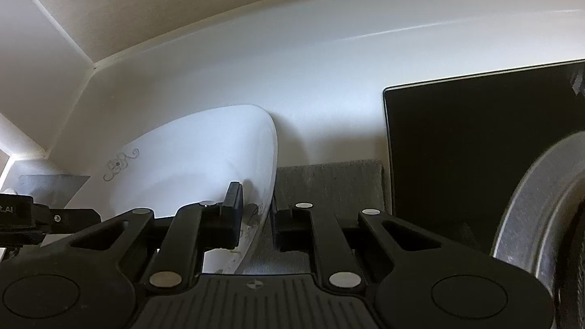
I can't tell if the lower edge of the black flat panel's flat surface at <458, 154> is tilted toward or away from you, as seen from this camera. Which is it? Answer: Toward
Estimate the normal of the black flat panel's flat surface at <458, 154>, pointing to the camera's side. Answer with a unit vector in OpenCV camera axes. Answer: (-0.34, -0.48, -0.81)
